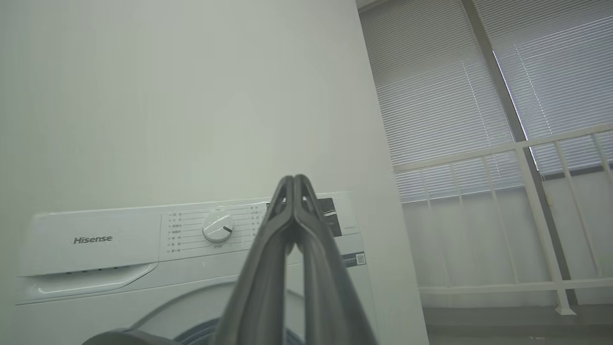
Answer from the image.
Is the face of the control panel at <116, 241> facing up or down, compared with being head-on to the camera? Up.
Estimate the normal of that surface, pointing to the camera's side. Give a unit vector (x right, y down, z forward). [0.33, -0.37, -0.87]
